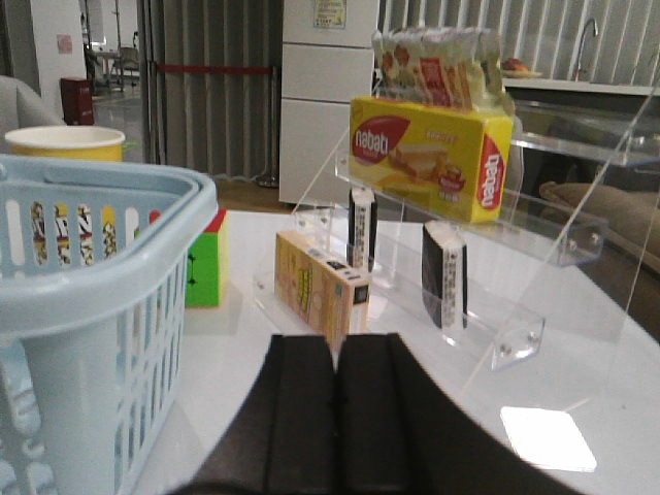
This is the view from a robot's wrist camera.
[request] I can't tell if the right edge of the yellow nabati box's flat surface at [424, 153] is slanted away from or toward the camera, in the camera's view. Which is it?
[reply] Toward.
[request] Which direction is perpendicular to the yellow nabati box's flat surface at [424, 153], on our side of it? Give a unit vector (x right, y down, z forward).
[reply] [-0.84, 0.20, -0.51]
